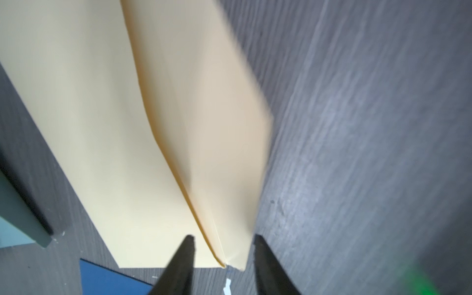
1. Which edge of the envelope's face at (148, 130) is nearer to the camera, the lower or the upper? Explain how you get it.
Normal (right, down, forward): [-0.11, 0.35, -0.93]
Result: The upper edge.
